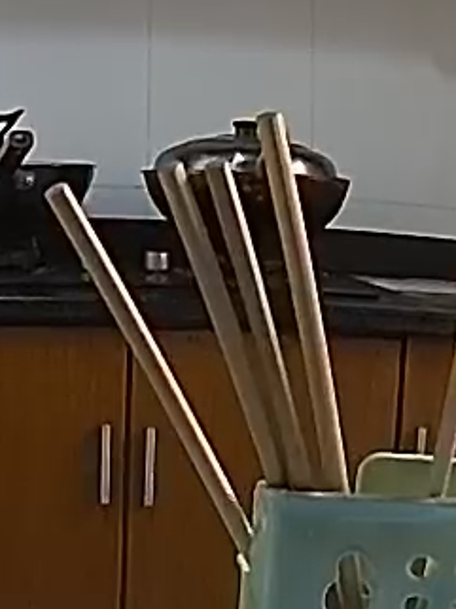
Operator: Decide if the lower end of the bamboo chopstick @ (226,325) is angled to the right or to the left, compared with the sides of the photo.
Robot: right
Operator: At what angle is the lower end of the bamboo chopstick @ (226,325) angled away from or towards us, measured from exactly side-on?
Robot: 30 degrees away
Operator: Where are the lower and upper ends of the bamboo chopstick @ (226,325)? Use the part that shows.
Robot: (279,485) and (169,167)
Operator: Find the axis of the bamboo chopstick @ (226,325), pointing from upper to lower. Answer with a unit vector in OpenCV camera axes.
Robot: x=0.28, y=0.84, z=0.47
